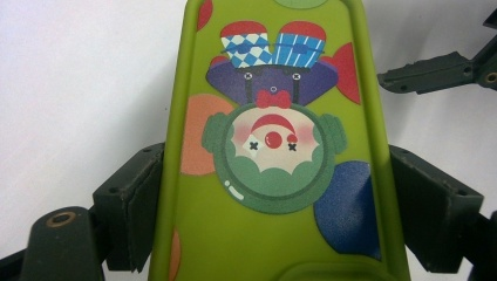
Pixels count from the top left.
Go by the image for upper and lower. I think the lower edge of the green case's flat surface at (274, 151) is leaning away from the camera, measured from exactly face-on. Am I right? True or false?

False.

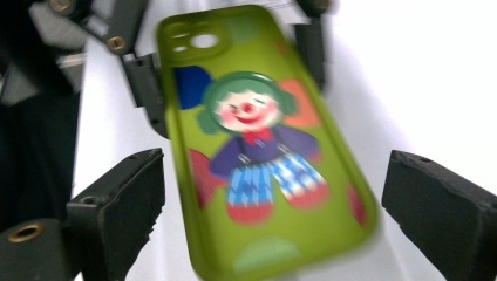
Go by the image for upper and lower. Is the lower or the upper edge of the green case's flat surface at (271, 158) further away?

The upper edge.

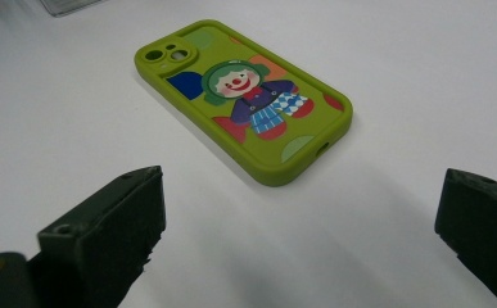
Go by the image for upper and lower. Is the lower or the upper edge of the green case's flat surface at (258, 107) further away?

The upper edge.

